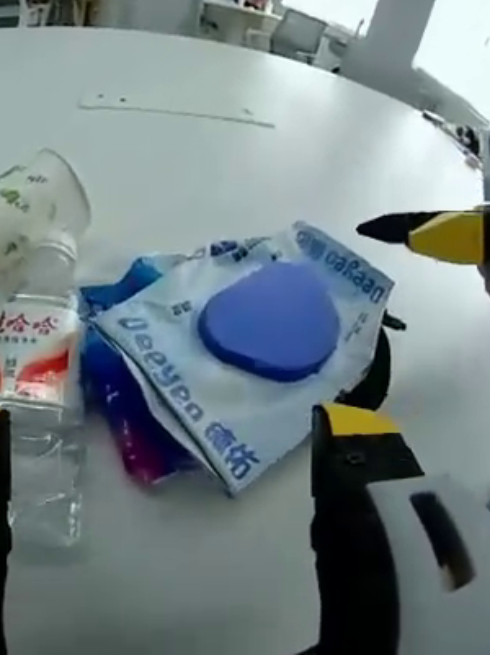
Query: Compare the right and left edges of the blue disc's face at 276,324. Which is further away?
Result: the right edge
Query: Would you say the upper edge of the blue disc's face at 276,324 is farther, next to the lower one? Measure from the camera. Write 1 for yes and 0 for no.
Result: 1
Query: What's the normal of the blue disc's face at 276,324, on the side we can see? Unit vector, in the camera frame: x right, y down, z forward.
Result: x=0.39, y=-0.61, z=-0.69
